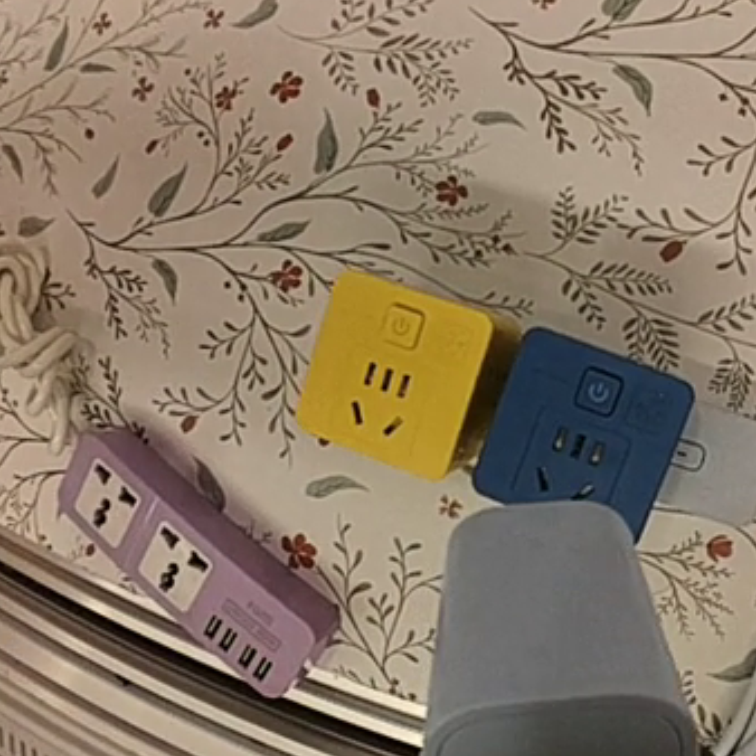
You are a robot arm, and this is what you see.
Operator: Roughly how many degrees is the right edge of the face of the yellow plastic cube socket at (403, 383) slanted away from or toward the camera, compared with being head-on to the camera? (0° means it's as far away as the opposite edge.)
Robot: 18° toward.
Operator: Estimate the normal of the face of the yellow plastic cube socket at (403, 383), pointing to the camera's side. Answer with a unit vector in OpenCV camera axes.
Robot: [-0.34, 0.04, -0.94]
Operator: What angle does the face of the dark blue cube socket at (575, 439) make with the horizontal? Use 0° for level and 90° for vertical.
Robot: 1°.
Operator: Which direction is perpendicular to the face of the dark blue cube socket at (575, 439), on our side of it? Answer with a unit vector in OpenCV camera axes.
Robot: [-0.36, 0.02, -0.93]
